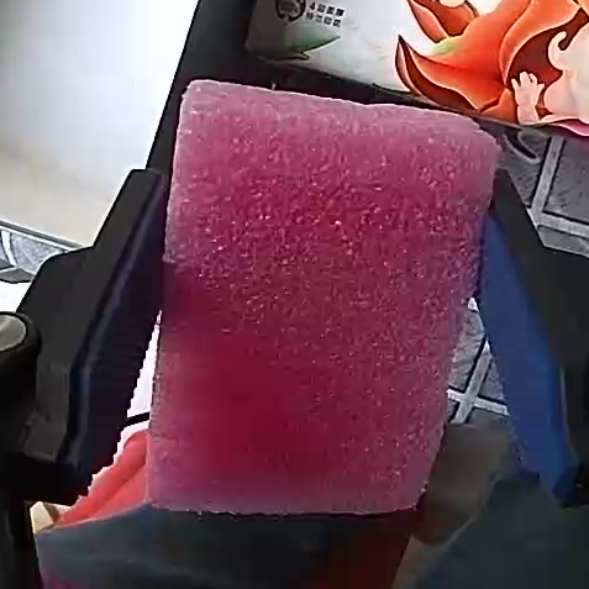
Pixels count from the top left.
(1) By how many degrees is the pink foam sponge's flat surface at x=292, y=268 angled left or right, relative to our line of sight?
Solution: right by 2 deg
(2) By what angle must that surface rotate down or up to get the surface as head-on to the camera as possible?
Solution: turn it up by 16 deg
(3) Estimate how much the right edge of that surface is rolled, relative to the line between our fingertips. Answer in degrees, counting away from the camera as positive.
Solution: 4
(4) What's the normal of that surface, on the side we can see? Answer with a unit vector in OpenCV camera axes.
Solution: (0.04, 0.31, -0.95)
